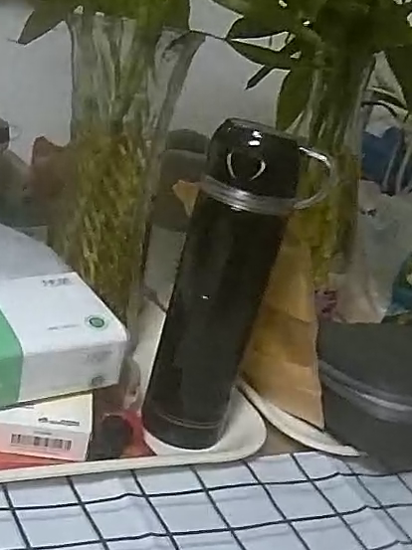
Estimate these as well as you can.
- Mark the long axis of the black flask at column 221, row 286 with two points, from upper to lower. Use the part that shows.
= column 272, row 129 and column 167, row 445
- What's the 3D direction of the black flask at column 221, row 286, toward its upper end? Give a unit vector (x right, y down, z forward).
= [0.29, -0.90, -0.31]
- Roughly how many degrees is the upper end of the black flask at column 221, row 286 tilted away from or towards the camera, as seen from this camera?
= towards by 20°
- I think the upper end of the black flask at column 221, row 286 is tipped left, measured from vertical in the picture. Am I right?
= nope
